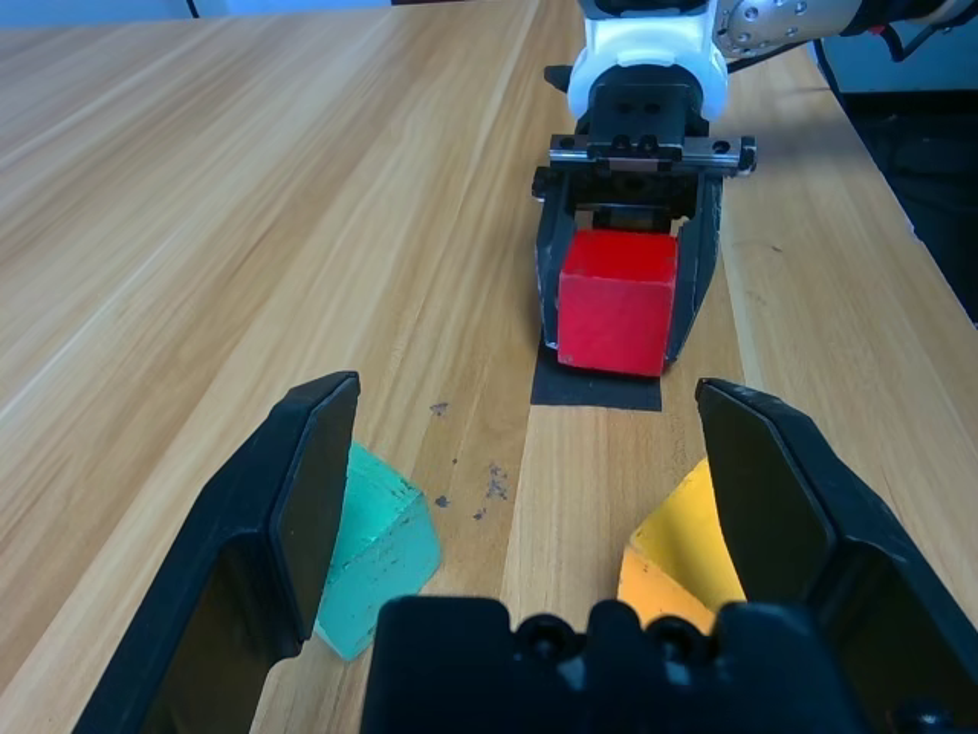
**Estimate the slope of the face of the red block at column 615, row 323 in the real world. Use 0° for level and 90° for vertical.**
80 degrees.

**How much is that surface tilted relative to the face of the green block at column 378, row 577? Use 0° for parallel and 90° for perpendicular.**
64 degrees.

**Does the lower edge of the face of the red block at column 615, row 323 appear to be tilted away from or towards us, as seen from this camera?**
Away.

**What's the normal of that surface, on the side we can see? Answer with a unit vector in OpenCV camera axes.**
x=-0.25, y=0.56, z=-0.79

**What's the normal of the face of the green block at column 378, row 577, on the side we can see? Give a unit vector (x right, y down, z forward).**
x=0.77, y=0.39, z=-0.51

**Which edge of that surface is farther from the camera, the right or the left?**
Right.

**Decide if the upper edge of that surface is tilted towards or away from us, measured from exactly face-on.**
Towards.

